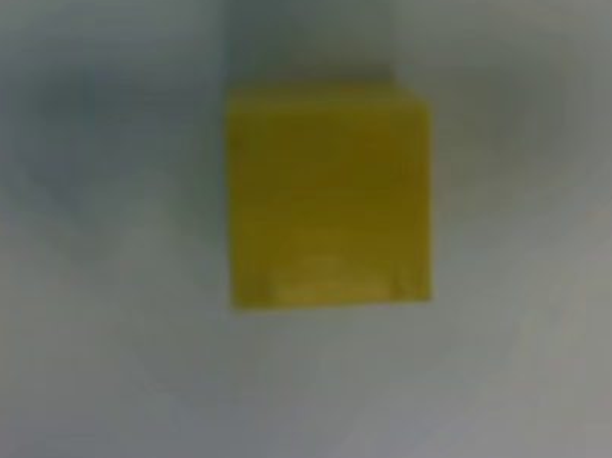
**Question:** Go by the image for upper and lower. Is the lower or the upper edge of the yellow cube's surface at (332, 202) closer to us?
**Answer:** upper

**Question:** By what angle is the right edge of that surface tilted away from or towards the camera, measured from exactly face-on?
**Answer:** 4 degrees away

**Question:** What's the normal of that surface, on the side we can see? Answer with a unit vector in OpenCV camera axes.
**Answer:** [0.04, 0.25, -0.97]

